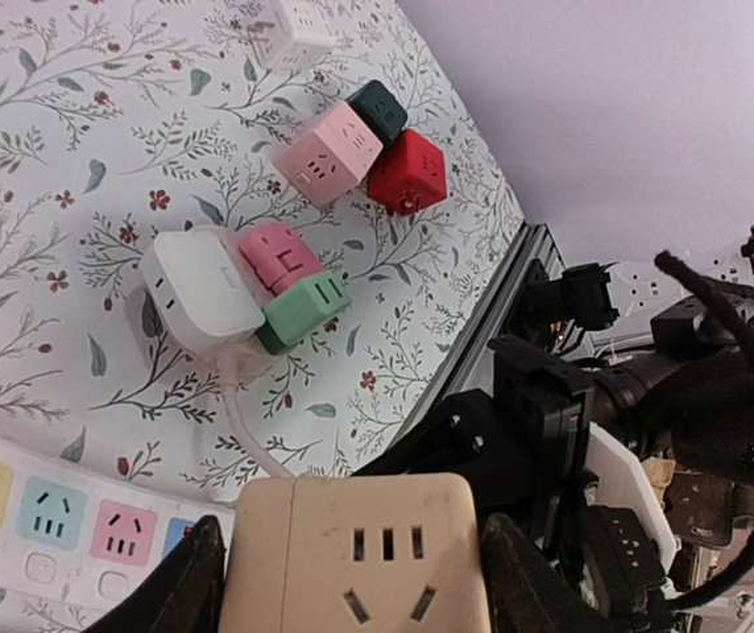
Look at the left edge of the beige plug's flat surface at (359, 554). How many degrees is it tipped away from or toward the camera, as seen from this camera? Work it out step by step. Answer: Normal (right, down, forward): (0.05, -0.61, -0.79)
Result: Toward by 1°.
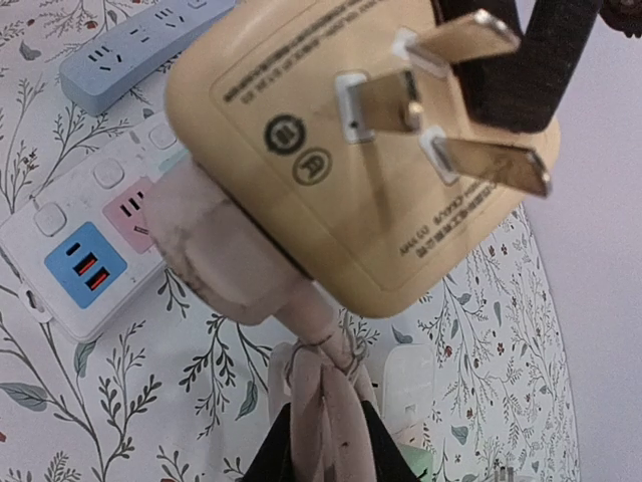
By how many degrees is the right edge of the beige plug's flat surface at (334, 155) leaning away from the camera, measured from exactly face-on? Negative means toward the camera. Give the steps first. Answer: Normal (right, down, forward): (0.19, 0.36, -0.92)
Result: 13
